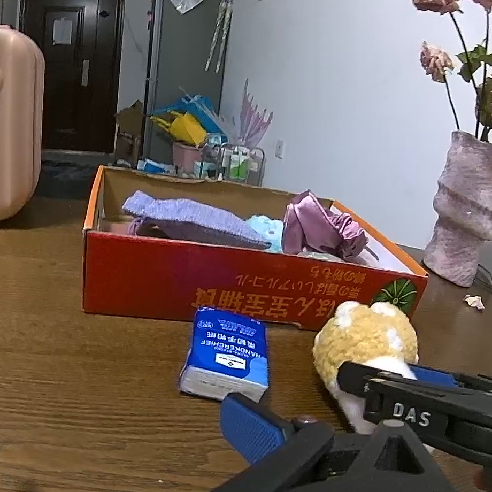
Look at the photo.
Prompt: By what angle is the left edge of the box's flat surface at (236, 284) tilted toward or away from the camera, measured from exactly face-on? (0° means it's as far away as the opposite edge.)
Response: Toward the camera by 15 degrees

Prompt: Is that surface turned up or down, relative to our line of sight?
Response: Down

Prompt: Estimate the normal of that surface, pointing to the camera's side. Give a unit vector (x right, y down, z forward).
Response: [0.26, 0.44, -0.86]

